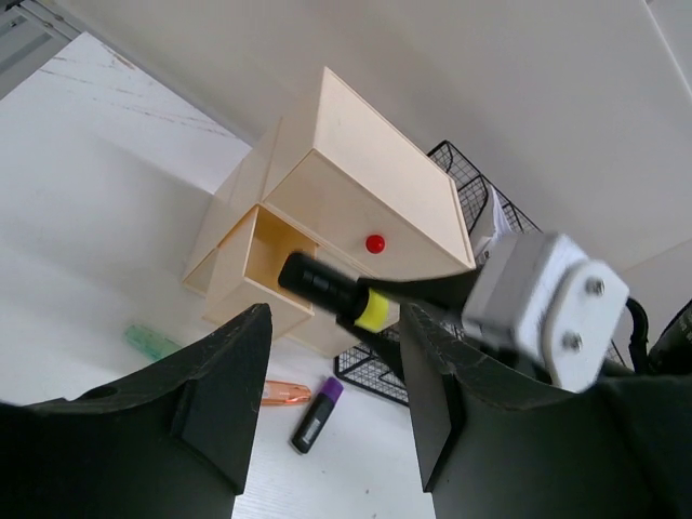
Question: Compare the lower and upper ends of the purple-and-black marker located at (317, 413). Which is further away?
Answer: upper

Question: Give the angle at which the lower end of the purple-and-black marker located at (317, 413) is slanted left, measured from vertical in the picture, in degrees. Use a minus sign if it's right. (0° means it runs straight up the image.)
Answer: 30

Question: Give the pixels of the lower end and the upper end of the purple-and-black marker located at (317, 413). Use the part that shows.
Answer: (296, 449) and (337, 380)

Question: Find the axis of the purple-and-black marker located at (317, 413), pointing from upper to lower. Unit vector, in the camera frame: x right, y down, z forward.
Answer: (-0.38, 0.45, -0.80)

